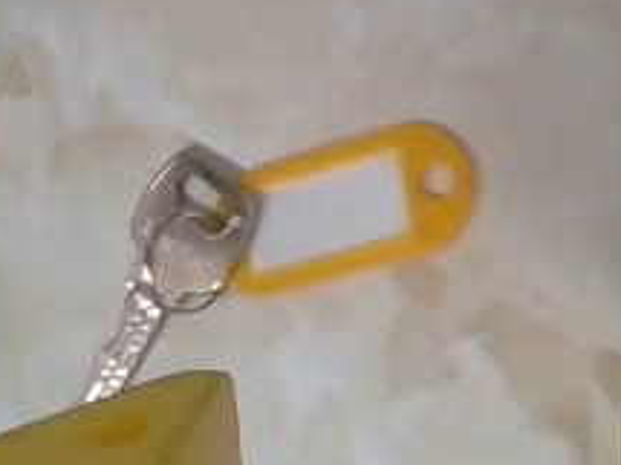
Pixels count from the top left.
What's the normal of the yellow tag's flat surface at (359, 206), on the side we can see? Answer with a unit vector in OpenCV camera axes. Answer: (-0.44, -0.09, -0.89)
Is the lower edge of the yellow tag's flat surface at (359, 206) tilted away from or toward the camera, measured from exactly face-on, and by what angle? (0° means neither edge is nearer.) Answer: 7° toward
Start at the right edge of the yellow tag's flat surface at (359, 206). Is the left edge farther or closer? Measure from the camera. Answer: farther
